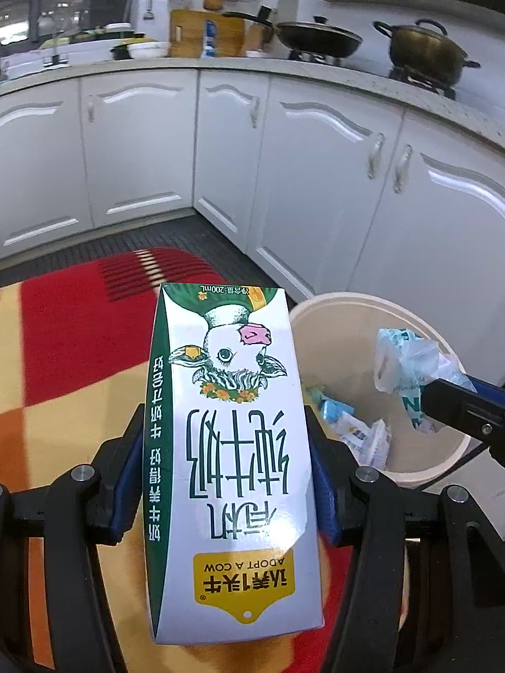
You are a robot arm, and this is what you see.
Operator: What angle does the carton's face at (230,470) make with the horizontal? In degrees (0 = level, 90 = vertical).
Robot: 11 deg
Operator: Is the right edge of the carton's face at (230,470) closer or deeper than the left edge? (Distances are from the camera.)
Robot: deeper
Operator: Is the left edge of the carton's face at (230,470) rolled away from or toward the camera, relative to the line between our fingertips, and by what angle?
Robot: 7 deg toward the camera
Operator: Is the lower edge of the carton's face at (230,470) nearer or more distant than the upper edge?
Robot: nearer
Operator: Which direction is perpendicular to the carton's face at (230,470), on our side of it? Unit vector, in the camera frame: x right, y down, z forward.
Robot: x=0.21, y=-0.52, z=-0.83
